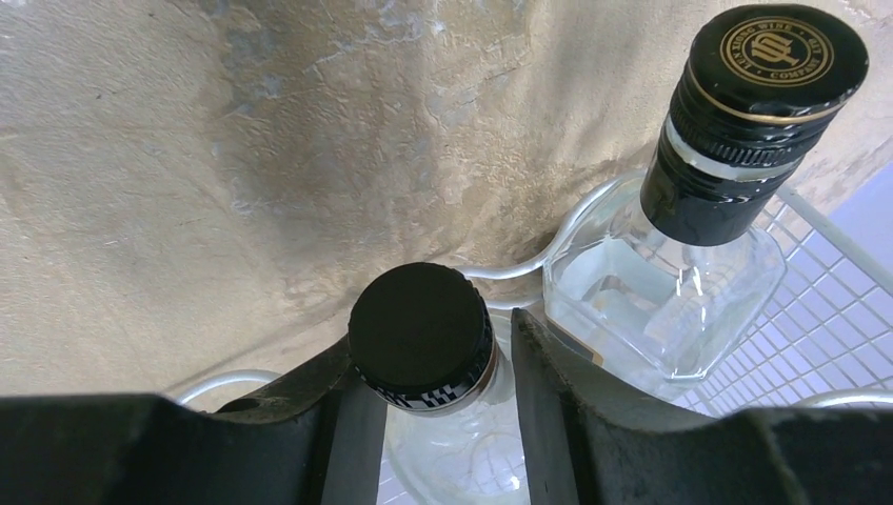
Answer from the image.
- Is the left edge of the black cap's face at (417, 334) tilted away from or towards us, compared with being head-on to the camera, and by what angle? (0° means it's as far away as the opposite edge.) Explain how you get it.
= Normal (right, down, forward): [-0.07, -0.37, -0.93]
Result: Away from us by 7°
